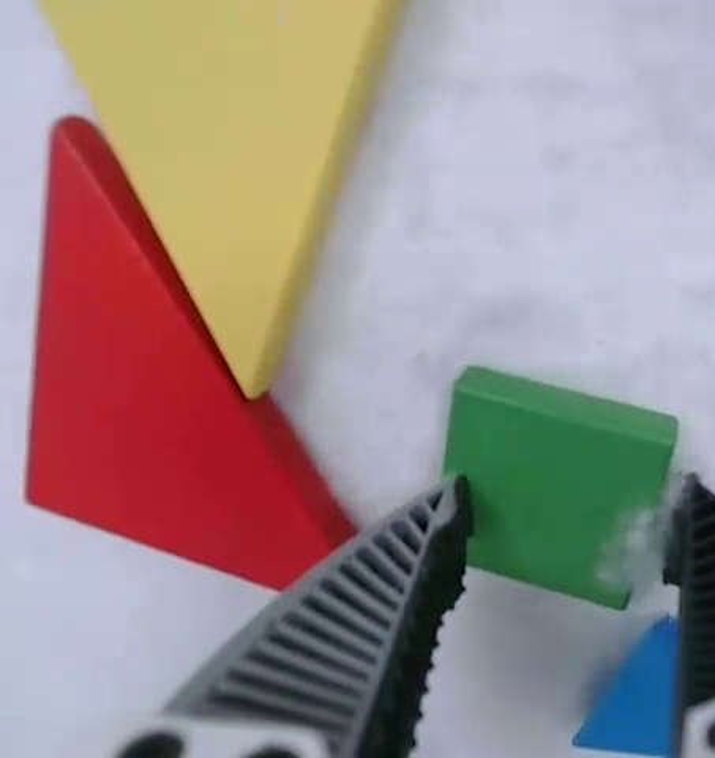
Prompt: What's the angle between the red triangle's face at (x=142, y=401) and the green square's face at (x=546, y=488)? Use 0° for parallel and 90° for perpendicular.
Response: 4°

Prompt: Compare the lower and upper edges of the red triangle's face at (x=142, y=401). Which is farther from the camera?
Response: lower

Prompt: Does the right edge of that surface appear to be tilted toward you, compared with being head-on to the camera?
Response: yep

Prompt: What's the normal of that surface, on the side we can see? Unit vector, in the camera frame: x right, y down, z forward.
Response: (-0.31, 0.38, -0.87)

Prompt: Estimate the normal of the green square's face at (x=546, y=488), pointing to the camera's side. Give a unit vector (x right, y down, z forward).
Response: (-0.35, 0.41, -0.84)

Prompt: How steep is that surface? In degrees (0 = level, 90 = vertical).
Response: 6°

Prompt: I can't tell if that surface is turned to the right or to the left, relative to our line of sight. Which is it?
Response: left

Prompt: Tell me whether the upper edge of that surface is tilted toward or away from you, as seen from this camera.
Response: toward

